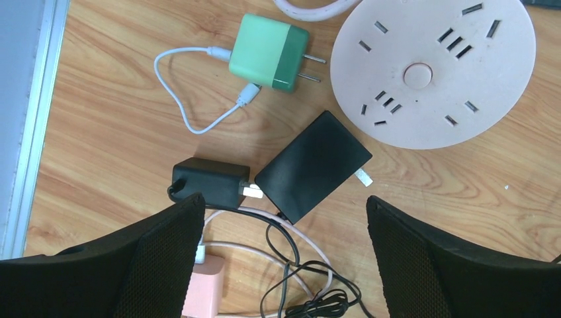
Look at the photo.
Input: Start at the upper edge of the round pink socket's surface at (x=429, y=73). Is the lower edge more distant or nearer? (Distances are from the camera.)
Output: More distant
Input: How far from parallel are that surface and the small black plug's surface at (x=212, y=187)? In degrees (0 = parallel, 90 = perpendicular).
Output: 36°
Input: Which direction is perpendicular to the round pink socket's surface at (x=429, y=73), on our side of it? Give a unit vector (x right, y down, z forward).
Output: [-0.41, 0.59, -0.70]
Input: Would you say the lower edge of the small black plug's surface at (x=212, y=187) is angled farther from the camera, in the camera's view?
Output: Yes
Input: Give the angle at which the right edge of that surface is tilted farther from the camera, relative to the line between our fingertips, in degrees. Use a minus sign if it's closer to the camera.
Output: -4
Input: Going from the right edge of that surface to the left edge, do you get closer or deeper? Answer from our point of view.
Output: Deeper
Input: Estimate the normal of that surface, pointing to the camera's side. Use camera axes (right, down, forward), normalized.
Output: [-0.09, 0.13, -0.99]
